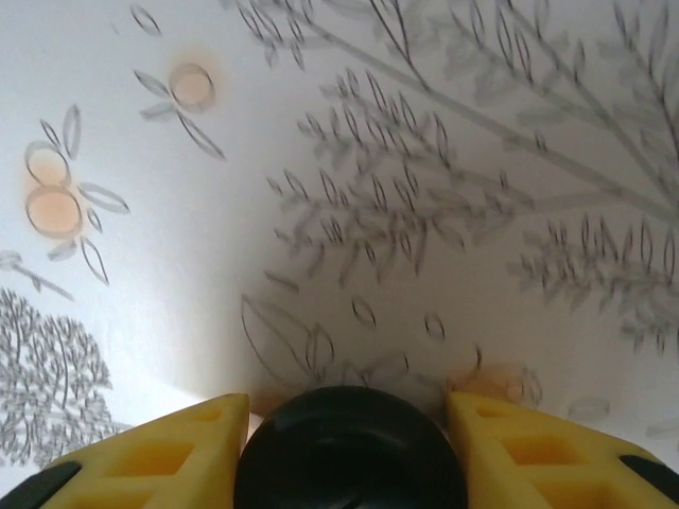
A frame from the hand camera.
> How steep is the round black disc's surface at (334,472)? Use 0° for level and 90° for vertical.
16 degrees
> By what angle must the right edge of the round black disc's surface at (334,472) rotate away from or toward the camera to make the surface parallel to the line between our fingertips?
Turn it 7 degrees away from the camera
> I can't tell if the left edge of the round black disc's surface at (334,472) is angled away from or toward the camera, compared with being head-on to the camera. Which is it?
Away
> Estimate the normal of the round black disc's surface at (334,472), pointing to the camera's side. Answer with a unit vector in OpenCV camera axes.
[-0.13, 0.00, -0.99]
